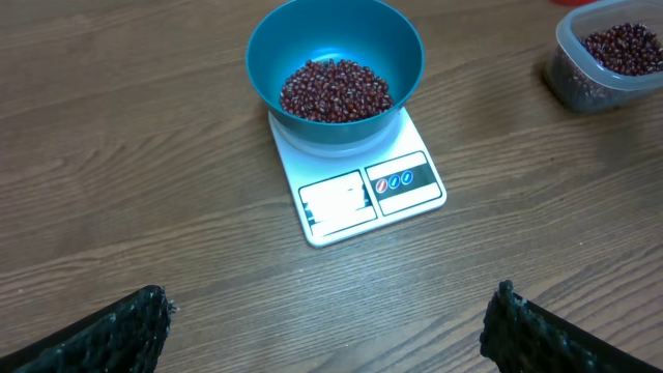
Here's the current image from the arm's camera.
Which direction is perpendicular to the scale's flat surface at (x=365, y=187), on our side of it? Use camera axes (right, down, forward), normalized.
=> x=0.03, y=-0.32, z=-0.95
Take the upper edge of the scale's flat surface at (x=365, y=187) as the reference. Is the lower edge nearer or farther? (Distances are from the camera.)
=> Nearer.
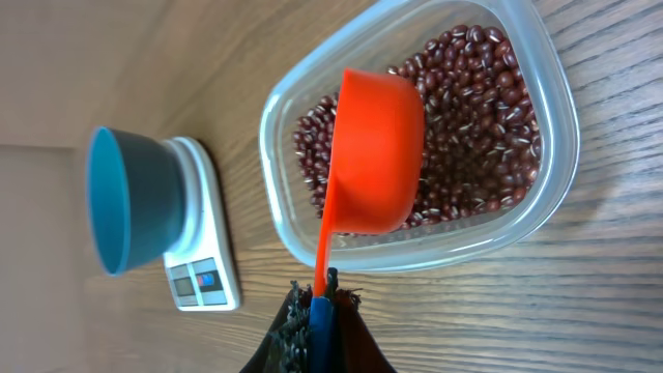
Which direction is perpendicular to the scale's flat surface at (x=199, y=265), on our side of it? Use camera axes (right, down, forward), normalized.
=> x=-0.64, y=0.14, z=-0.75
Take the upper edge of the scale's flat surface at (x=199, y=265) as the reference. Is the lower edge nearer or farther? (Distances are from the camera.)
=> Farther.
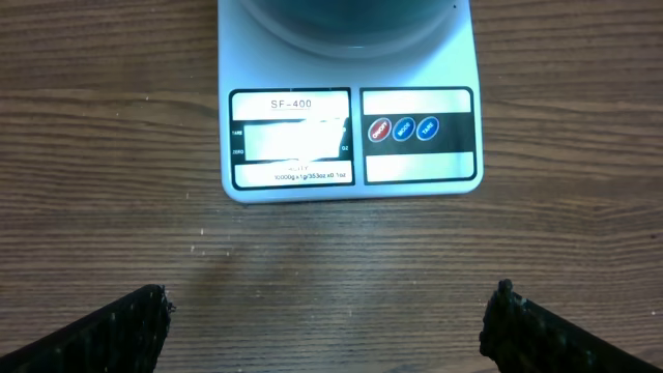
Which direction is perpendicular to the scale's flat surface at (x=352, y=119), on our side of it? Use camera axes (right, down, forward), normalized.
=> x=0.09, y=-0.03, z=-1.00
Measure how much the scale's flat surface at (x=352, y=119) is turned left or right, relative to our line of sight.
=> Right by 9 degrees.
